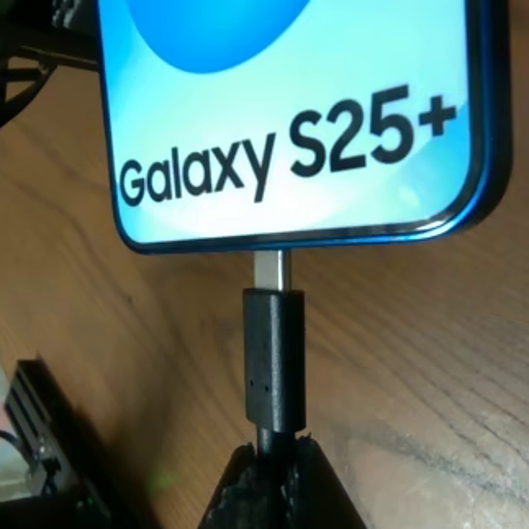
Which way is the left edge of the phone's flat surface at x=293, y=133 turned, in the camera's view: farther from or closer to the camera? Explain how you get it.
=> Normal (right, down, forward): (-0.64, 0.10, -0.77)
Result: farther from the camera
